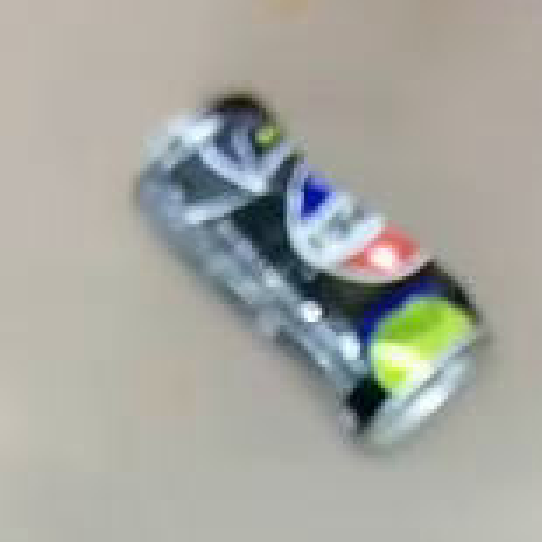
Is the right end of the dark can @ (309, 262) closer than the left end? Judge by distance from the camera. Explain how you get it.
Ends: right (452, 394); left (162, 134)
Axis, left to right (right, down, forward): x=0.70, y=0.63, z=-0.34
Result: yes
